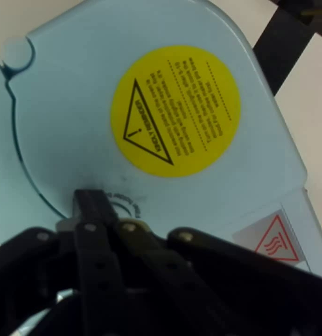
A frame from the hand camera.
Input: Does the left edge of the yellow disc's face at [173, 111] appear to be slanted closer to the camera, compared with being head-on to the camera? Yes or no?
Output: Yes
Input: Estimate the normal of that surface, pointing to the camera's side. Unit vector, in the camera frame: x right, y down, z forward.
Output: x=0.42, y=0.14, z=-0.89
